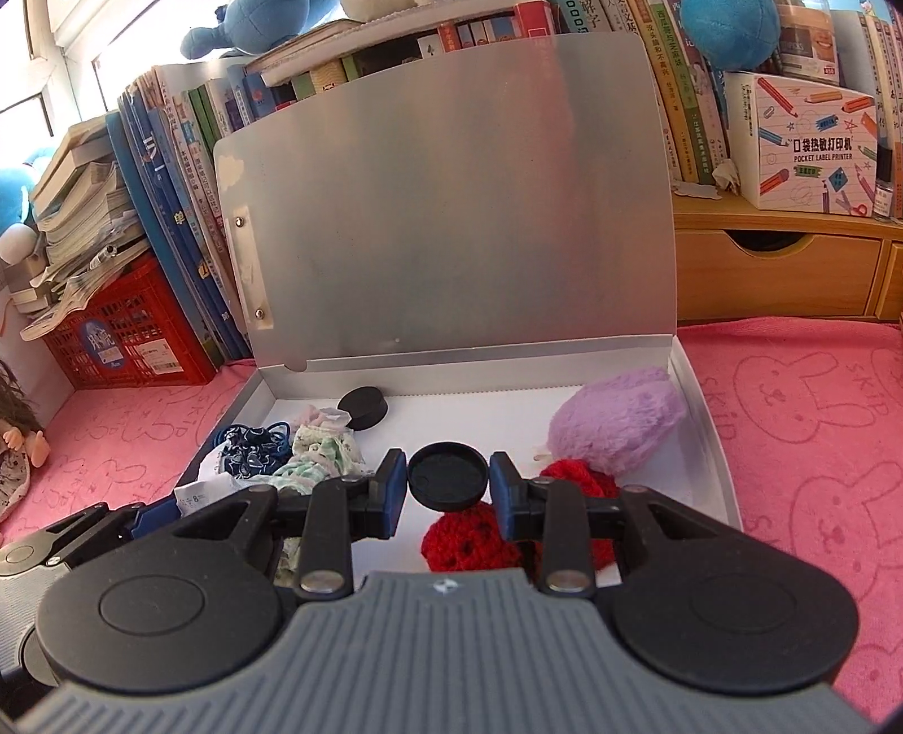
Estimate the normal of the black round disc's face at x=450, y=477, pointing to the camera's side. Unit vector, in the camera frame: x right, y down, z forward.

[0.03, -0.49, -0.87]

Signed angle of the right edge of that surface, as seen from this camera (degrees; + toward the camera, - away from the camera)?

-2

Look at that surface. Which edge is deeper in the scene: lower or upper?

The upper edge

